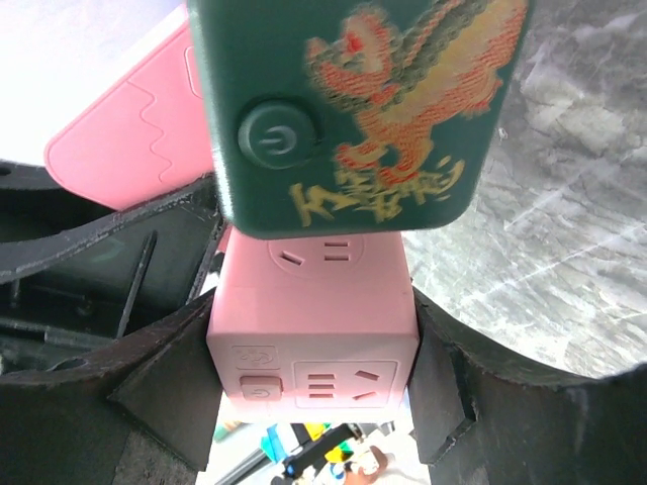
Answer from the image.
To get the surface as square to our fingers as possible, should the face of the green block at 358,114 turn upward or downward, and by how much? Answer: turn it 5° downward
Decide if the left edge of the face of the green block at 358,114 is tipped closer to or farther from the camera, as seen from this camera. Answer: closer to the camera
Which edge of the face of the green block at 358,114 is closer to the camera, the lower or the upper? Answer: the upper edge
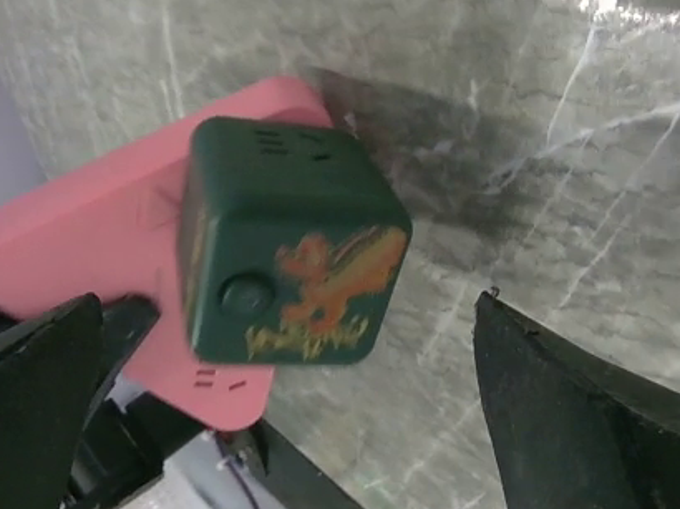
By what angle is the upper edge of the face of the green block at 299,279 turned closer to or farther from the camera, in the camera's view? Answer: 37° closer to the camera
